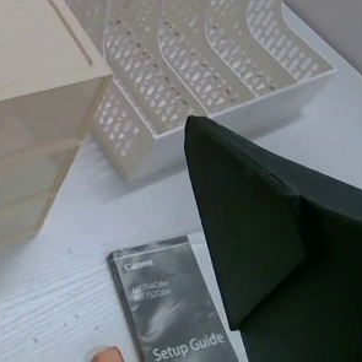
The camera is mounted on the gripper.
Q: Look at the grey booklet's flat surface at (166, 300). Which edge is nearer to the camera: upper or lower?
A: lower
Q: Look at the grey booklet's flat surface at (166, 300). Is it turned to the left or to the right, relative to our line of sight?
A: right
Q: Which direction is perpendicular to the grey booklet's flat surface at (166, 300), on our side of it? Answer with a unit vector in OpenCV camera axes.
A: [0.37, -0.52, -0.77]
